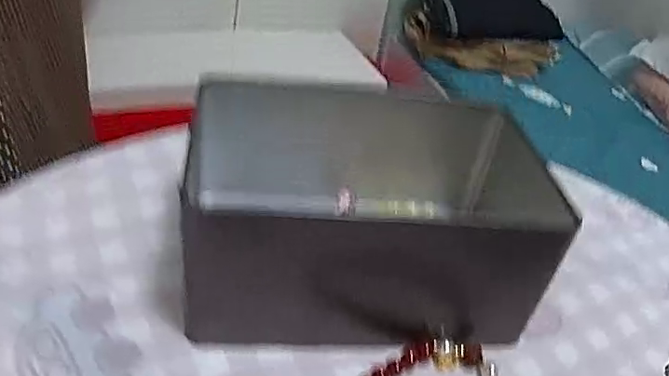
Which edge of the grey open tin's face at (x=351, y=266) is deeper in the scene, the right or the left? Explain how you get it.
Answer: Normal (right, down, forward): (0.11, 0.59, -0.80)
Result: Right.
